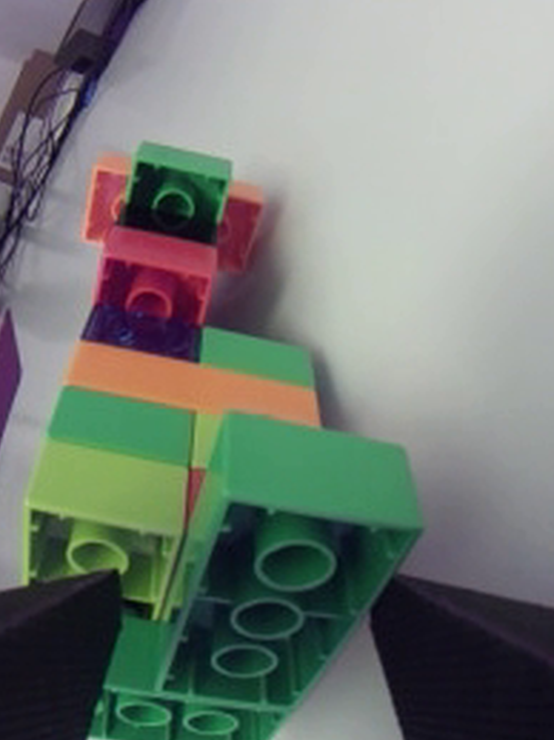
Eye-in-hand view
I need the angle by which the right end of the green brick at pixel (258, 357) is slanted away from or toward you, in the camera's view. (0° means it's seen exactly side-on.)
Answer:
Away from me by 6°.
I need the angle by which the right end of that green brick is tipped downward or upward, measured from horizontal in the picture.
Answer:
Downward by 14°.
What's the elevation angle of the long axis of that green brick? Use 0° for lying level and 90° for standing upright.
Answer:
66°.
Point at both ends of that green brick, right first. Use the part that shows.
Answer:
(316, 371) and (200, 343)
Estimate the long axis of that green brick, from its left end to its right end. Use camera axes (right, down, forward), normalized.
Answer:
x=0.96, y=0.23, z=0.14
